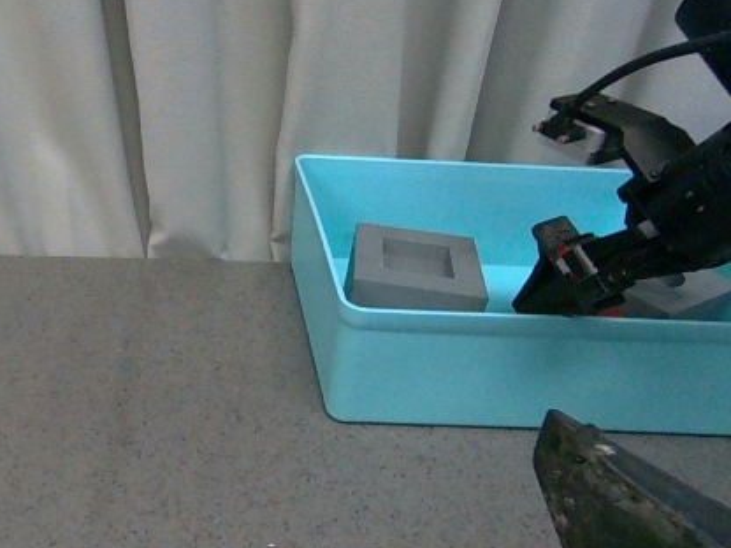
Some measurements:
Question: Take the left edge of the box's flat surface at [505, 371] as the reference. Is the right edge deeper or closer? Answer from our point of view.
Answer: deeper

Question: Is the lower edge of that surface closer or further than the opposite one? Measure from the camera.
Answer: further

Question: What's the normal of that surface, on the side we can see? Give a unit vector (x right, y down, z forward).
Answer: [0.20, 0.59, -0.78]

